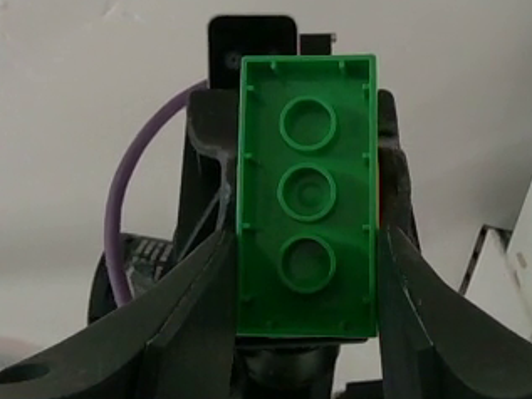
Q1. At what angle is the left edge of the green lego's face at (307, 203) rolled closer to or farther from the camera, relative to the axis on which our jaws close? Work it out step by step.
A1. Normal (right, down, forward): x=-0.14, y=-0.21, z=-0.97
Line between the fingertips: x=0.99, y=-0.01, z=-0.11
Result: 2° farther

